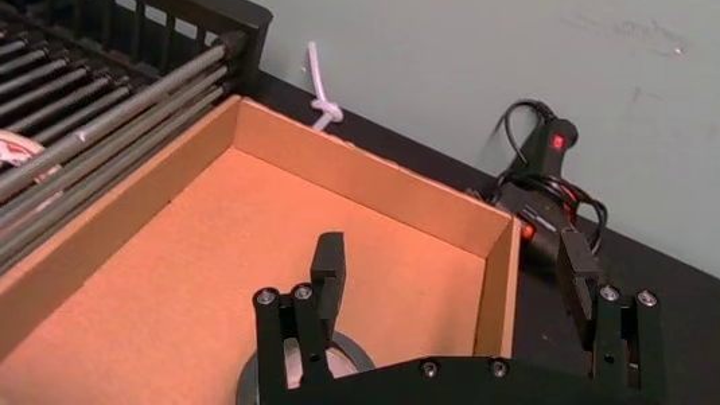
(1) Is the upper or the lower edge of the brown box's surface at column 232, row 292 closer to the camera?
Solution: Lower.
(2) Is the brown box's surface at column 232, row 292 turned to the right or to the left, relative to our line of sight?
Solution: Right.
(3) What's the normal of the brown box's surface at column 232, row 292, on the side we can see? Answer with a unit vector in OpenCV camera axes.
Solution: [0.26, -0.71, -0.65]
